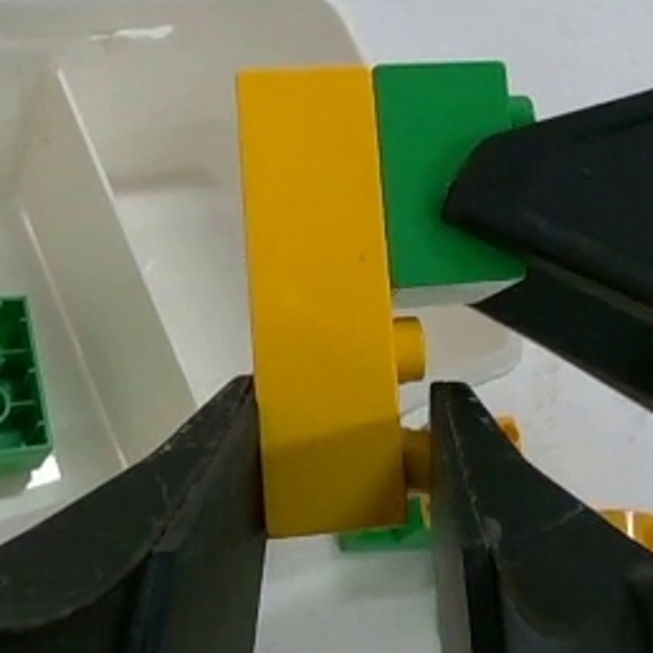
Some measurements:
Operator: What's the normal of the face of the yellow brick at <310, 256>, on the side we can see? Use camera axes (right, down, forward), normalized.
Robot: (0.06, -0.17, -0.98)
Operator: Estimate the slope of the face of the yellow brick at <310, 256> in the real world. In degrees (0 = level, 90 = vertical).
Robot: 29°
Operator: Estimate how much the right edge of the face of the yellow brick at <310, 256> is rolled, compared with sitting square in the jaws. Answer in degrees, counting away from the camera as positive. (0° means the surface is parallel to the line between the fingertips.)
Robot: 8
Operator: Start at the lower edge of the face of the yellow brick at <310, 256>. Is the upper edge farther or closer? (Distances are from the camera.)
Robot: farther
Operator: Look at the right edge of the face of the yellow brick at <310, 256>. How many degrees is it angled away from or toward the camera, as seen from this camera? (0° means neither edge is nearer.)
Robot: 2° away
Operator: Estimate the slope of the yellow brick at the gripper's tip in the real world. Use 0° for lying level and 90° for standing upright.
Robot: 17°
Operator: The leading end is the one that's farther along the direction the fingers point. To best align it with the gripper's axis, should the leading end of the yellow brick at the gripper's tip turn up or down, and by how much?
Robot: turn it 29° down
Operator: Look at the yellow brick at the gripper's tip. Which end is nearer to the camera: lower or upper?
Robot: lower
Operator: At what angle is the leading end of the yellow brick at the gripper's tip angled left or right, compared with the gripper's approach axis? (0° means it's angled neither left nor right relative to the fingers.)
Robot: 6° left
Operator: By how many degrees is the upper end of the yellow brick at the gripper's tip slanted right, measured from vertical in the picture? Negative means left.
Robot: -4
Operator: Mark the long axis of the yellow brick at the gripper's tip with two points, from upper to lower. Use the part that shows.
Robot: <300, 68> and <336, 532>
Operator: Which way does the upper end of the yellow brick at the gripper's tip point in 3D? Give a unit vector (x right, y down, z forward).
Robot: (-0.08, -0.98, 0.16)
